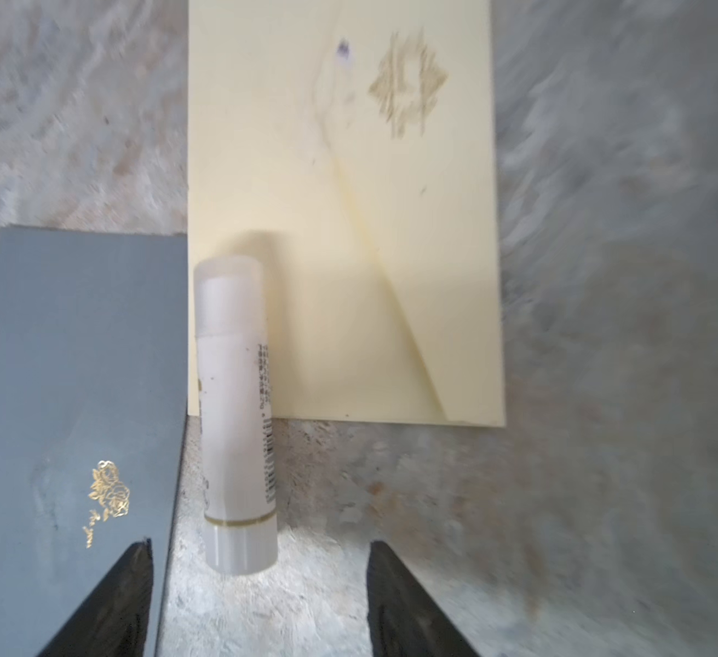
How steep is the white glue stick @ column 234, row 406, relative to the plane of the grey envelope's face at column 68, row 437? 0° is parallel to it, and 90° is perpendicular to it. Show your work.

Ends: upper column 225, row 255; lower column 244, row 574
Axis, lower to upper (right, down, forward): [-0.07, -1.00, 0.04]
Other normal: [0.00, -0.13, -0.99]
Result: 5 degrees

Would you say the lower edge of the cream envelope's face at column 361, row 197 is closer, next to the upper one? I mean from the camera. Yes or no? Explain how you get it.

Normal (right, down, forward): [0.00, -0.11, -0.99]
Result: yes

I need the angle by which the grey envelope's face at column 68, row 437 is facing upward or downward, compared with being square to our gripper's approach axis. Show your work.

Normal (right, down, forward): [0.00, -0.13, -0.99]
Fingers: [-0.27, -0.39, 0.88]
Result: up by 31 degrees

